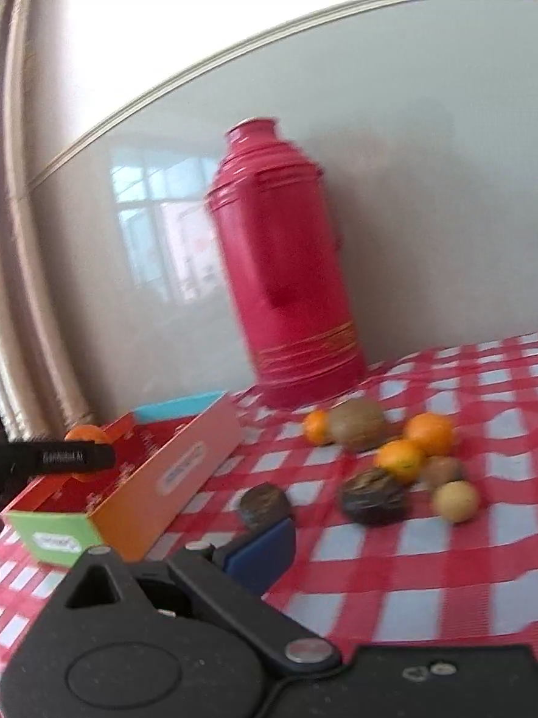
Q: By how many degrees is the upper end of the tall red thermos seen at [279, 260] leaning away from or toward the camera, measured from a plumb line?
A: away by 1°
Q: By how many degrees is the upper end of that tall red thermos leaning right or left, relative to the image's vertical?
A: left by 11°
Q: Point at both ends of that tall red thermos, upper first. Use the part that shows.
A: [256, 117] and [313, 404]
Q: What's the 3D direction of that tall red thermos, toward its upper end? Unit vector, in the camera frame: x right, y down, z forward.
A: [-0.26, -0.95, -0.18]
